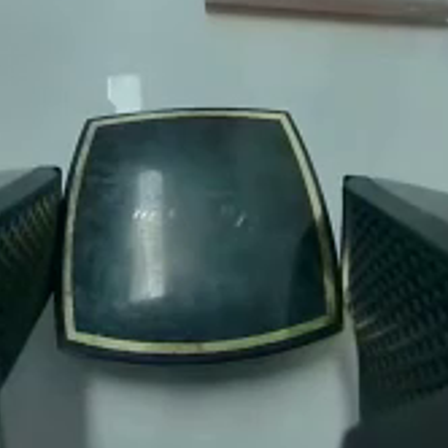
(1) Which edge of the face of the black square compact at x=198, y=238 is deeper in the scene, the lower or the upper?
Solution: The upper edge
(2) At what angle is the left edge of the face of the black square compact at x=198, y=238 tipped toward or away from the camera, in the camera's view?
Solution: Toward the camera by 1°
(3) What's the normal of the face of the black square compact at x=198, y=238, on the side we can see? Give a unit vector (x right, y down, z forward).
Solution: x=0.06, y=-0.38, z=-0.92
